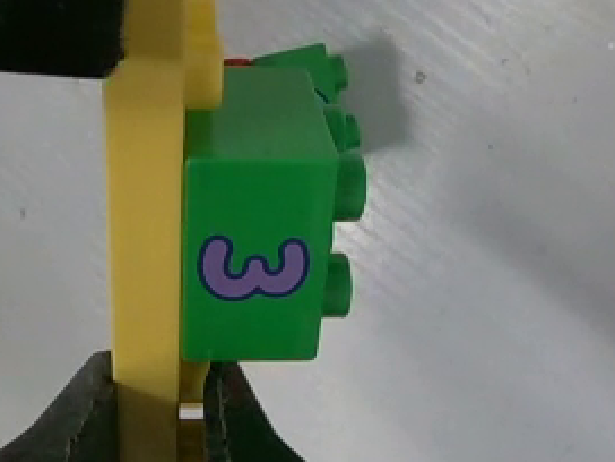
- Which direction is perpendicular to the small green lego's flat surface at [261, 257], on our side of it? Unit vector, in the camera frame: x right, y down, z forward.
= (0.08, 0.43, -0.90)
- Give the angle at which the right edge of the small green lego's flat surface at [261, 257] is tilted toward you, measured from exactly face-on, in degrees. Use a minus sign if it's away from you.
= -2
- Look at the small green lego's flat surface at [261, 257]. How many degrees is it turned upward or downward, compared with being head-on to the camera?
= 27 degrees down.
